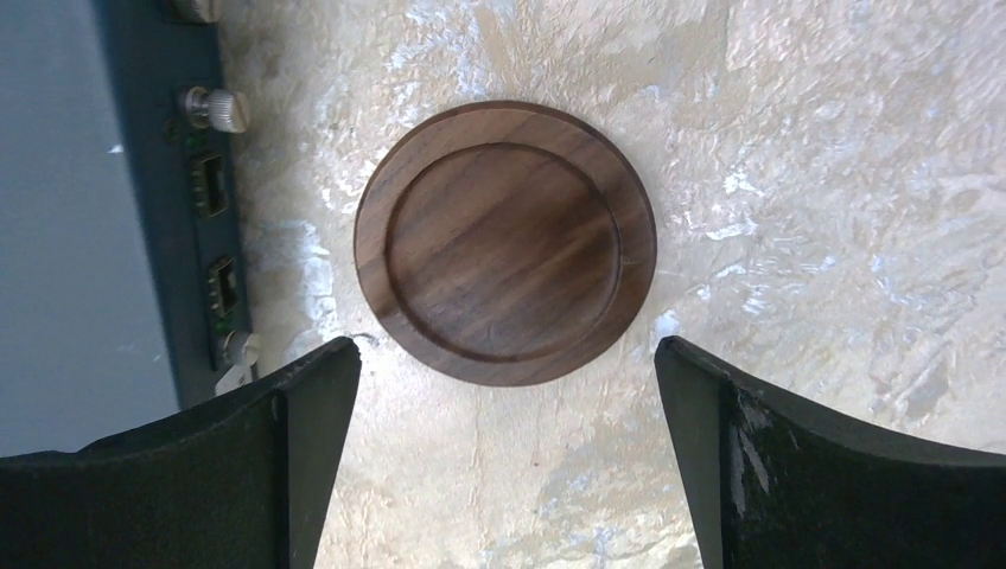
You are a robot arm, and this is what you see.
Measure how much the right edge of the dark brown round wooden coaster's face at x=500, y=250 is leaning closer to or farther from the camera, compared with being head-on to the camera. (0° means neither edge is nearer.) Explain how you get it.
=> Normal (right, down, forward): [-0.05, 0.41, -0.91]
Result: closer to the camera by 3 degrees
